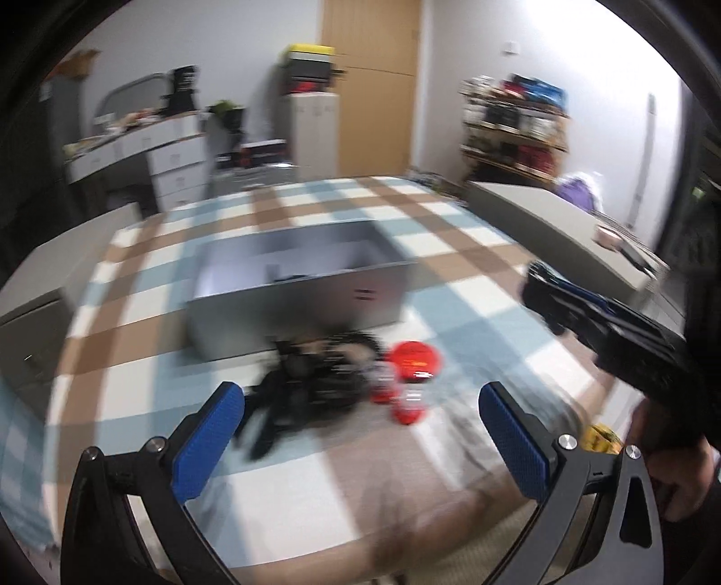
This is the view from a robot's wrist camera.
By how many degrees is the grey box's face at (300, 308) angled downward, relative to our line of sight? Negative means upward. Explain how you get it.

Normal (right, down, forward): (0.33, 0.57, -0.75)
Result: 39

